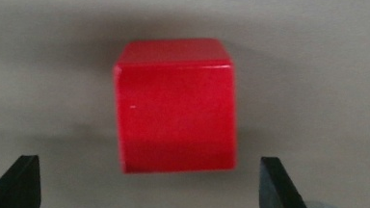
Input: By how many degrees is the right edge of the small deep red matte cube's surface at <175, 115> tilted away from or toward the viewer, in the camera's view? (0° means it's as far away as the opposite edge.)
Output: 2° away from the viewer
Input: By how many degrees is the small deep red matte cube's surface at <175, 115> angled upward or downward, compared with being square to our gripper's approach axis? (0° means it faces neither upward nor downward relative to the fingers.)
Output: 5° downward
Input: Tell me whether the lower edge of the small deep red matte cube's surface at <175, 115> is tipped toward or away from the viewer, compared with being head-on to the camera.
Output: away from the viewer
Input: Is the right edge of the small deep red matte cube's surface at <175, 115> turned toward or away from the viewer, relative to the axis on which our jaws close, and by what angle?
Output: 1° away from the viewer
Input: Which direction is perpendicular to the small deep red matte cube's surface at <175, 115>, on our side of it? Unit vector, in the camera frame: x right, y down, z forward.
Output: (0.05, 0.37, -0.93)
